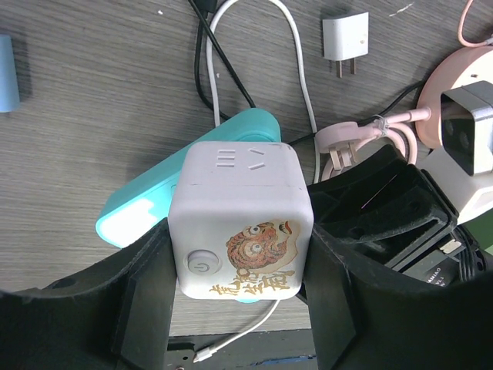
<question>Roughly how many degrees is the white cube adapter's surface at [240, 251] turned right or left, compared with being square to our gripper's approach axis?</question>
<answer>1 degree right</answer>
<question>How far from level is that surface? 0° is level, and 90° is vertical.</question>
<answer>16 degrees</answer>
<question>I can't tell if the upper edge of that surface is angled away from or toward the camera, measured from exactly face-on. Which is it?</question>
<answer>Toward</answer>
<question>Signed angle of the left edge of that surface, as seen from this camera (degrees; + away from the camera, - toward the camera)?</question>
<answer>0</answer>
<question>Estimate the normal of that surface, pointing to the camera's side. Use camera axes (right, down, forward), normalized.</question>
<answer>[0.02, 0.55, -0.83]</answer>
